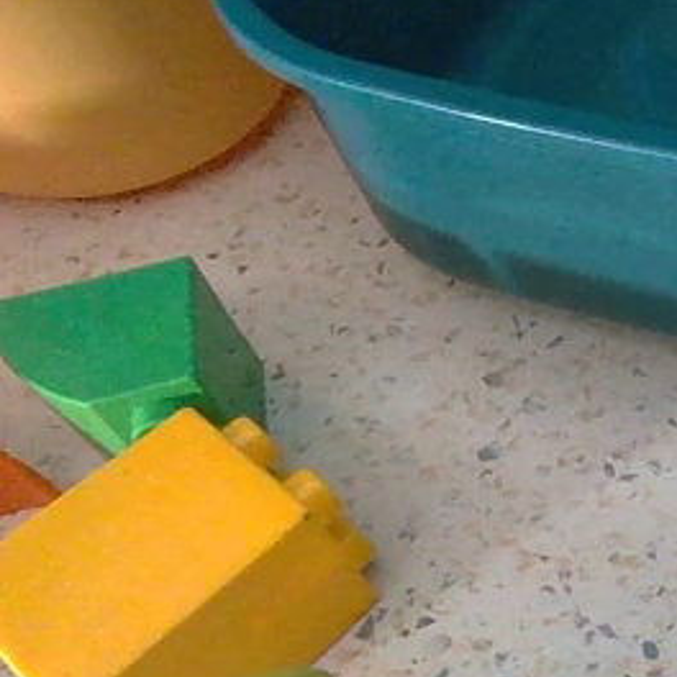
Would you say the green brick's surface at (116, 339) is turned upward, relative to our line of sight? Yep
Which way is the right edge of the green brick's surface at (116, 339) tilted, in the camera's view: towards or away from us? Towards
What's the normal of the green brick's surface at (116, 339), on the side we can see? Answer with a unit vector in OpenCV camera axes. x=-0.32, y=-0.62, z=-0.72
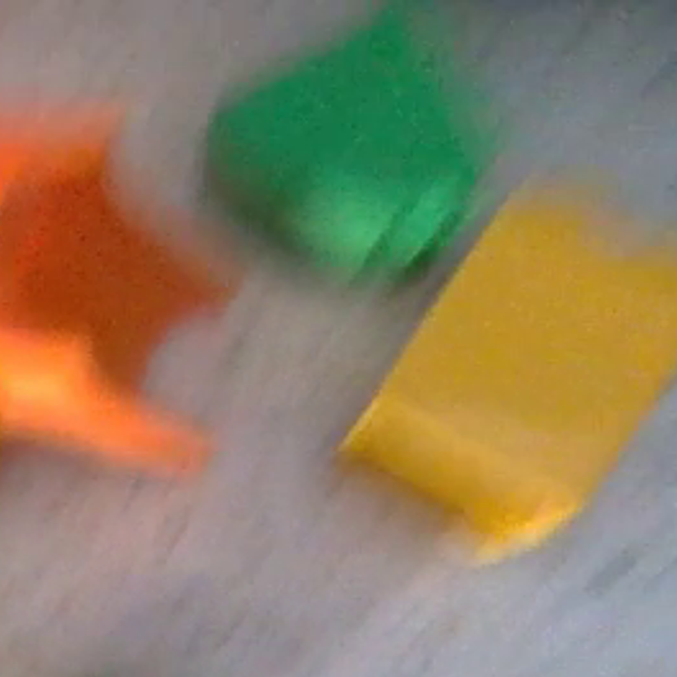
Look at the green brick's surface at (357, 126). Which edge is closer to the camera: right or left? Left
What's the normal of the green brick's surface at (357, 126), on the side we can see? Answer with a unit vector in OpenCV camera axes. x=0.15, y=-0.28, z=-0.95
